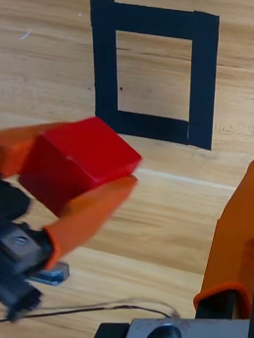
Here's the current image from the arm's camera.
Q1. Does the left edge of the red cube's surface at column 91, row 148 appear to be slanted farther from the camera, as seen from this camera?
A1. no

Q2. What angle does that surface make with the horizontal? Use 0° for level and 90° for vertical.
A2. 84 degrees

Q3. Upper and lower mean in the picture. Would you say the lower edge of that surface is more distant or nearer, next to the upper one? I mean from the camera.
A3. nearer

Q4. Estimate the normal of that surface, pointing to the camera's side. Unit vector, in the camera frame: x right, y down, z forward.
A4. (0.36, -0.64, -0.68)

